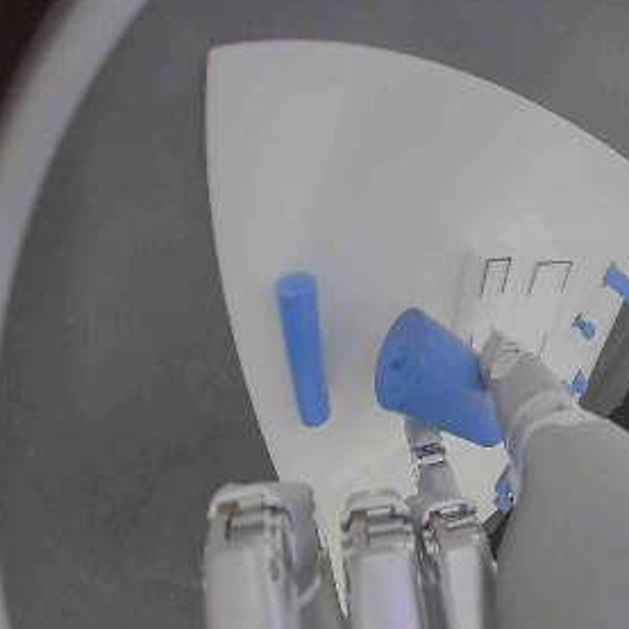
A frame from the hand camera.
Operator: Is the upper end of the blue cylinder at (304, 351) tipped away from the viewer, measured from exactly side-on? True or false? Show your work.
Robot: Ends: upper (294, 274); lower (318, 426)
Axis, lower to upper (right, down, forward): [-0.14, -0.88, -0.46]
Result: False
